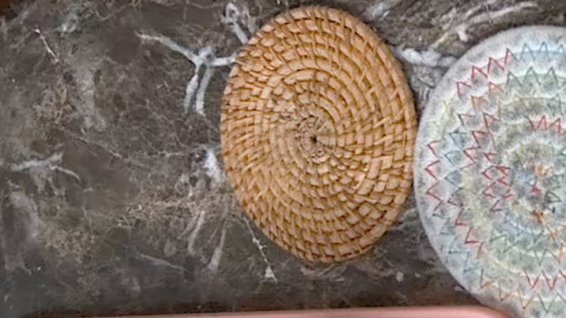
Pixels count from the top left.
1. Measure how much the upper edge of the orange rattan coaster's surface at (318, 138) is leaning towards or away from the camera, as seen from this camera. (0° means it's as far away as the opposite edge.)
5 degrees towards
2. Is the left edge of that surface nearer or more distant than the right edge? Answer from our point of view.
more distant
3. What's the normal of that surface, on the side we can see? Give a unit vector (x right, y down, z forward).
x=-0.66, y=0.09, z=-0.75
